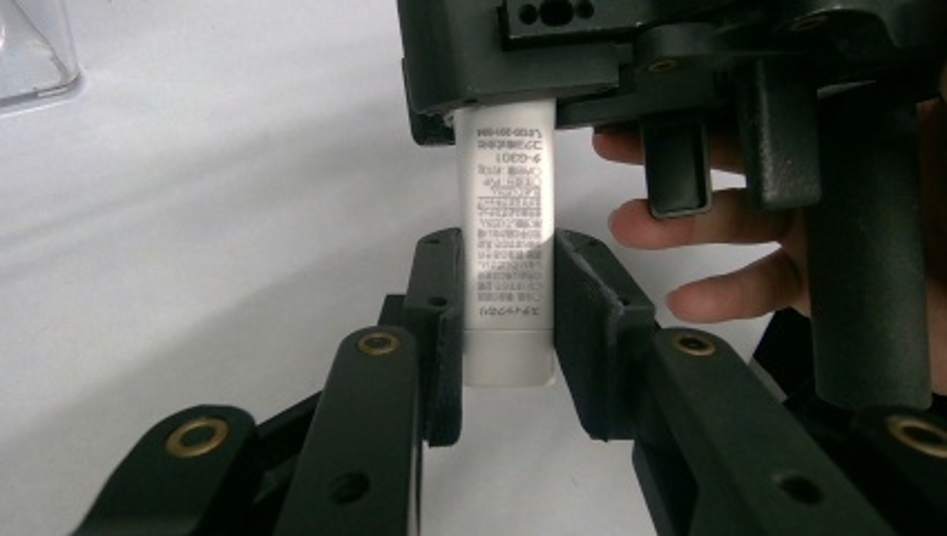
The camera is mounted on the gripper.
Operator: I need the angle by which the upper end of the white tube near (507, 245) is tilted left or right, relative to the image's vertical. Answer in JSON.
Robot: {"direction": "left", "degrees": 2}
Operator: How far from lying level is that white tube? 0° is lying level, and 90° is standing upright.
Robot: 27 degrees.
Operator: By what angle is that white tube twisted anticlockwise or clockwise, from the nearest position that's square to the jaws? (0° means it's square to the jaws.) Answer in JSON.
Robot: {"direction": "anticlockwise", "degrees": 3}
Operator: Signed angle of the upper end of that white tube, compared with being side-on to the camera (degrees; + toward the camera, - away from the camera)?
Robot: 3
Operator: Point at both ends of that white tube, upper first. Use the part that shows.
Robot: (502, 101) and (512, 385)
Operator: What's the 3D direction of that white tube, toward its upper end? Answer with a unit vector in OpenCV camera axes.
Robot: [-0.04, -0.99, -0.09]
